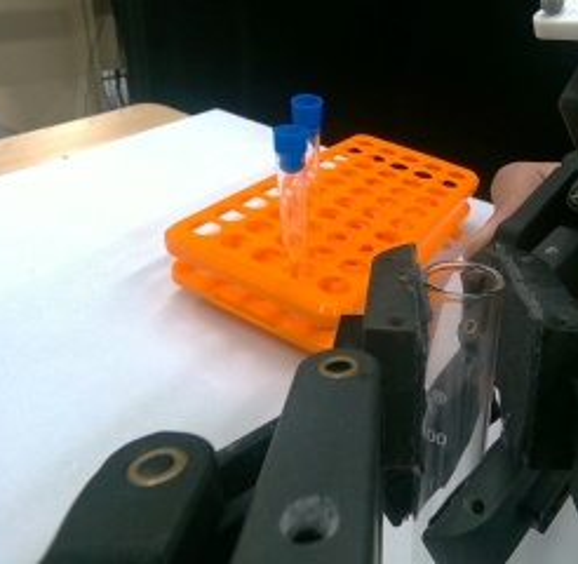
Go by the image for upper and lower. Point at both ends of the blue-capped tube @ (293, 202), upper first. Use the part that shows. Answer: (289, 125) and (297, 276)
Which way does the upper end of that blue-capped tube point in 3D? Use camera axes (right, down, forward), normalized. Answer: (-0.06, -0.83, -0.56)
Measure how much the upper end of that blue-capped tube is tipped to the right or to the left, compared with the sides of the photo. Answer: to the left by 3°
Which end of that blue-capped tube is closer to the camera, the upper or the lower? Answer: the upper end
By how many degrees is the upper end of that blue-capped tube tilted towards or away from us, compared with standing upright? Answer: away from us by 3°
